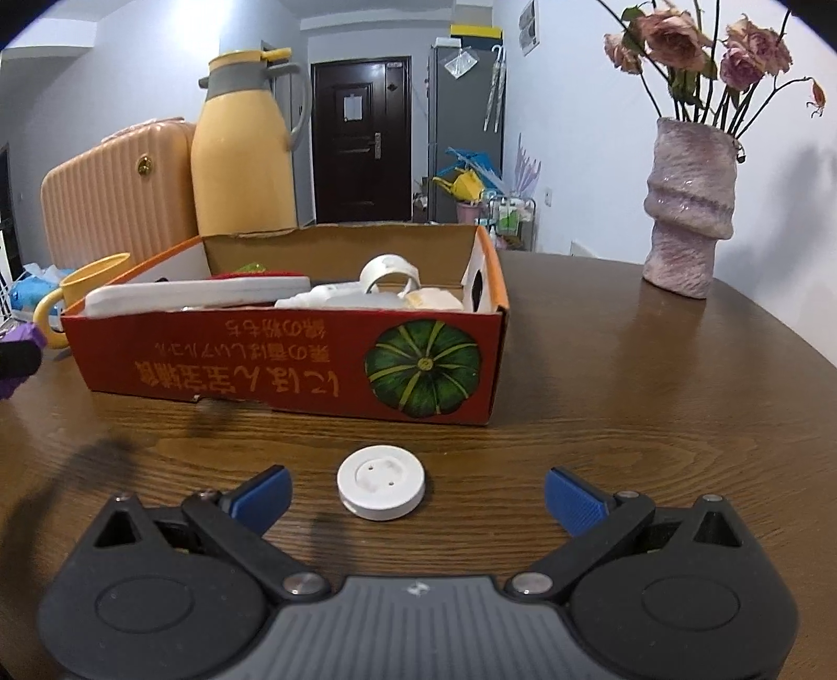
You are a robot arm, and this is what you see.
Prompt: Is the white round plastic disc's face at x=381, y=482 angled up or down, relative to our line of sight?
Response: Up

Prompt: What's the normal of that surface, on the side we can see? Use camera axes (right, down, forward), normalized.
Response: (0.00, -0.87, -0.49)

